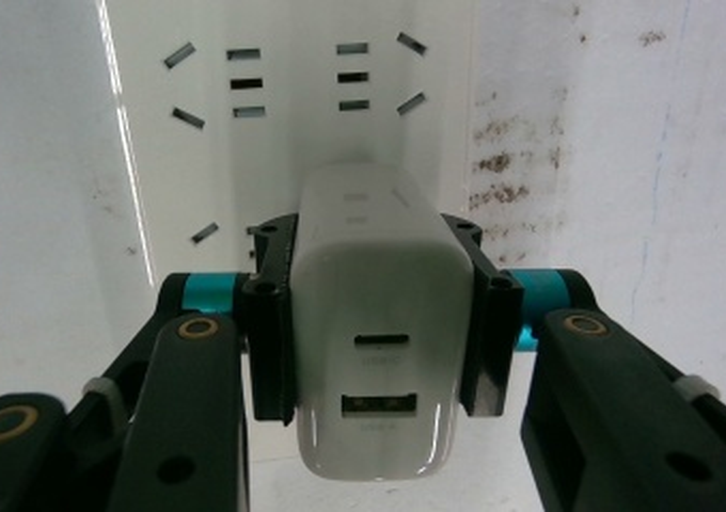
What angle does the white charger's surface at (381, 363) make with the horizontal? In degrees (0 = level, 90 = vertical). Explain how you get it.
Normal (right, down, forward): x=0.12, y=0.36, z=-0.93
Up: x=0.21, y=0.34, z=-0.92
Result: 6°
